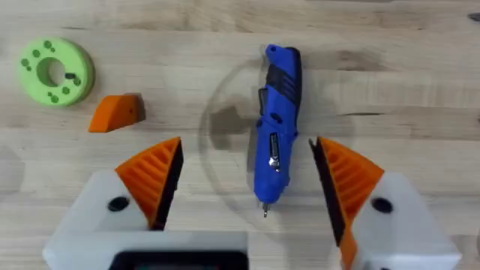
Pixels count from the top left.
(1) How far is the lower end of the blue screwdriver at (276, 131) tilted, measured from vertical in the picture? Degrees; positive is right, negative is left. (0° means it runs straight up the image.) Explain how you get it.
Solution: Ends: lower (264, 216); upper (288, 46)
Result: -8
